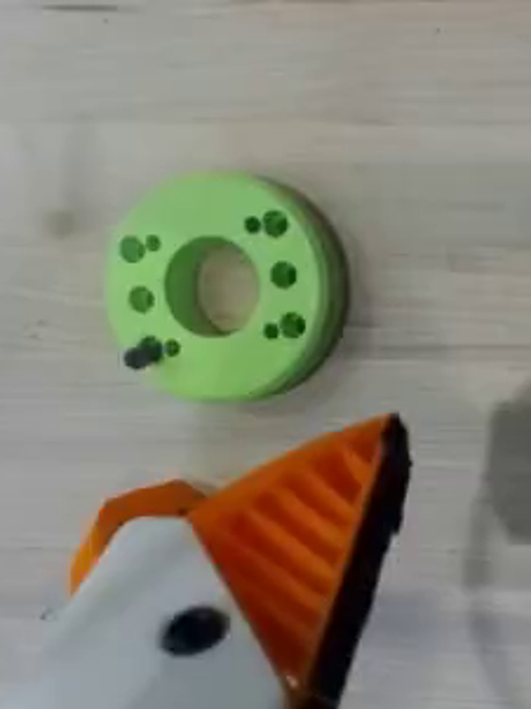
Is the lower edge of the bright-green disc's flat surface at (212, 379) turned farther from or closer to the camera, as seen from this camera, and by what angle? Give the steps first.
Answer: Normal (right, down, forward): [-0.44, 0.02, -0.90]
Result: farther by 3°
